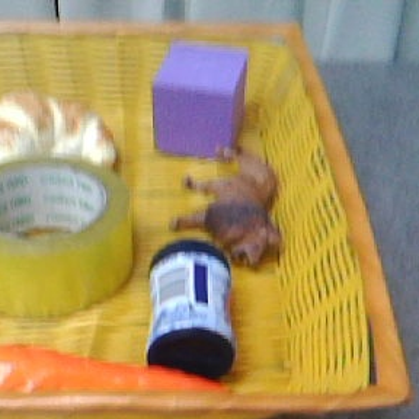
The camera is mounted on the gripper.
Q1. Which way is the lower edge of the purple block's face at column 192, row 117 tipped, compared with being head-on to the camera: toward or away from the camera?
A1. away from the camera

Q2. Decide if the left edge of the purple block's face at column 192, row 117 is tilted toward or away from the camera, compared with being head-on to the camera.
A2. away from the camera

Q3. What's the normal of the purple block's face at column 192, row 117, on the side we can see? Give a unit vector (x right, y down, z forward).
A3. [-0.24, 0.62, -0.74]

